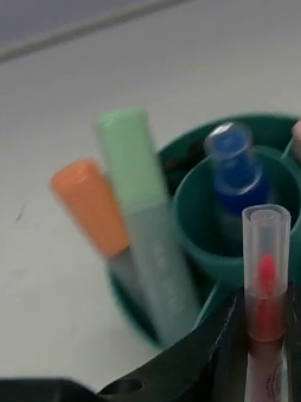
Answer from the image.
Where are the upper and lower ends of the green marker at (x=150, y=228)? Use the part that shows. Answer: (x=118, y=110) and (x=182, y=341)
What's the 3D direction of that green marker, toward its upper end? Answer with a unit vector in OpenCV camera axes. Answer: (-0.25, -0.97, -0.04)
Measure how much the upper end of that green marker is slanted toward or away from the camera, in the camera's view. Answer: 6 deg toward the camera
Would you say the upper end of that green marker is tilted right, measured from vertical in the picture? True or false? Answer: false
